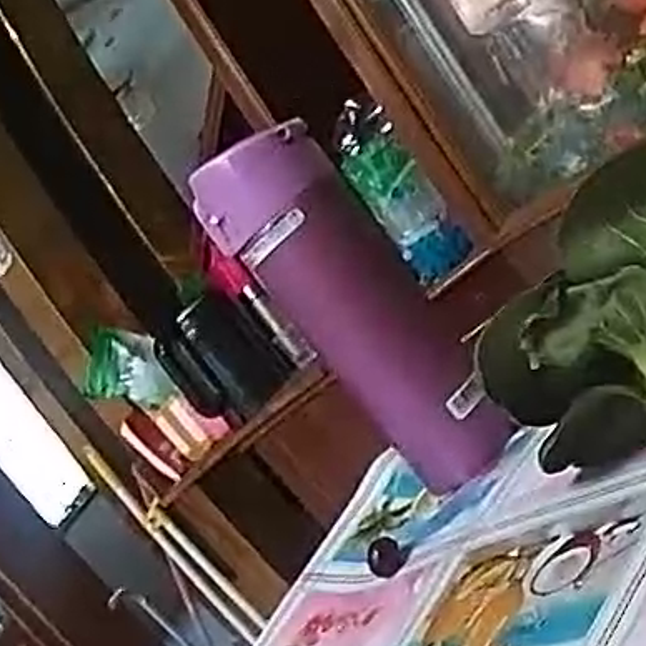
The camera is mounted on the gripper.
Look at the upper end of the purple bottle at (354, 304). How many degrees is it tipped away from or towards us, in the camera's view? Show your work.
Ends: upper (239, 132); lower (479, 474)
Axis, lower to upper (right, down, forward): x=-0.62, y=-0.78, z=-0.05
Result: towards us by 3°
